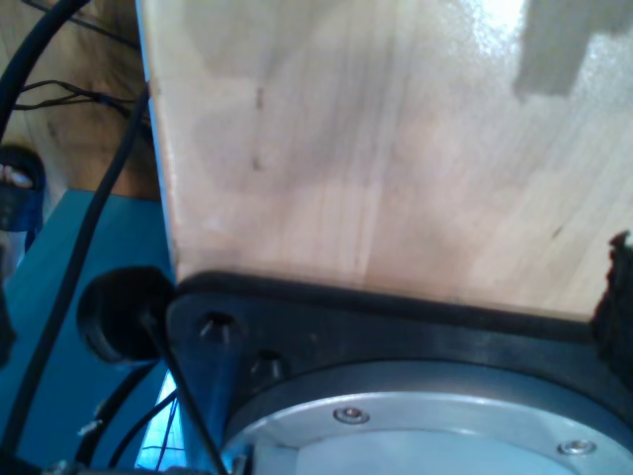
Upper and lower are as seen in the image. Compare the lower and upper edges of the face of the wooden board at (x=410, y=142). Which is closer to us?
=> Upper.
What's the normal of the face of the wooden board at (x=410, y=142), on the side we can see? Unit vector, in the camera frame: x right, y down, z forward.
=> (-0.12, 0.69, -0.71)
